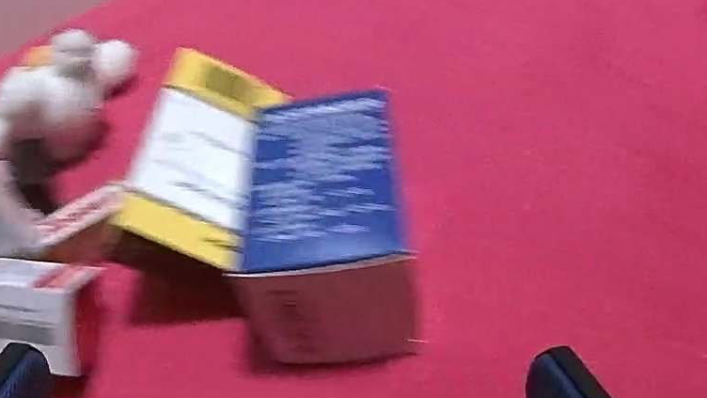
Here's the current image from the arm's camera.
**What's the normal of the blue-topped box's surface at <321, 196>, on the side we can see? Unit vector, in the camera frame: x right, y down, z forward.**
x=-0.15, y=-0.69, z=-0.71

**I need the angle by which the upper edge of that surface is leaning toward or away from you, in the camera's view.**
45 degrees away

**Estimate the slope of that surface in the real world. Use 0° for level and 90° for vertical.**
0 degrees

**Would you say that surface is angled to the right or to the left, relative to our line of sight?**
Left

